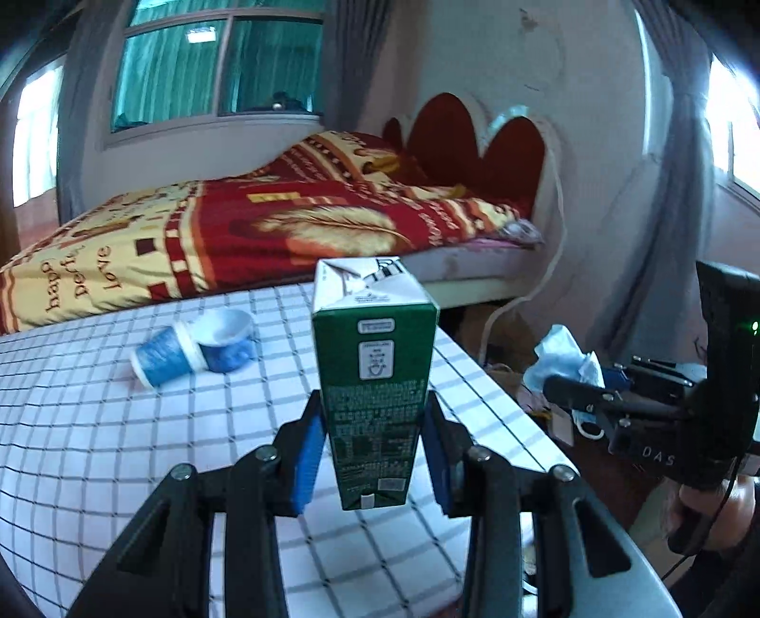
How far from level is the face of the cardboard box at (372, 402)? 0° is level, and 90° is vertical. 85 degrees
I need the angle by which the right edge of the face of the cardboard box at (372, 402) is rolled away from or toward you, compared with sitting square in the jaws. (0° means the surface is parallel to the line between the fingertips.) 4 degrees away
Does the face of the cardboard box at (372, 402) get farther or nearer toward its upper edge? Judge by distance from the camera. nearer
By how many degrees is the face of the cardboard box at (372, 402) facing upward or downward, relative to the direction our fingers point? 14 degrees down
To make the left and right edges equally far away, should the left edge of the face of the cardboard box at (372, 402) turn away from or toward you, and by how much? turn it 7 degrees away from me
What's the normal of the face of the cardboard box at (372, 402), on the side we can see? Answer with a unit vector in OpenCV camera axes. x=0.11, y=0.44, z=-0.89
